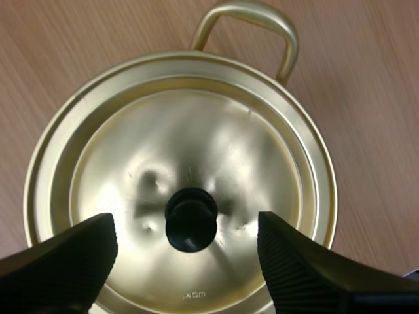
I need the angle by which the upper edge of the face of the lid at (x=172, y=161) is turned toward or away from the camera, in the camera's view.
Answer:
2 deg toward.
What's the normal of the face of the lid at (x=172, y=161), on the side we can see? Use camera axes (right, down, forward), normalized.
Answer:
[0.01, 0.03, -1.00]
